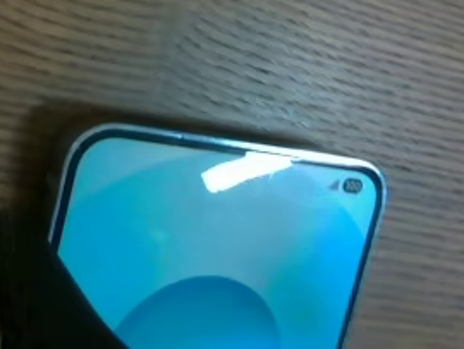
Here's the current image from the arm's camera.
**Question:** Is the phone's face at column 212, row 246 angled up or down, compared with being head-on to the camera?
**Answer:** Down.

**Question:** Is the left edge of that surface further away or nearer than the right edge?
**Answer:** Nearer.

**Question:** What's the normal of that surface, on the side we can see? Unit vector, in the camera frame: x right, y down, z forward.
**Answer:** x=0.56, y=0.32, z=-0.77

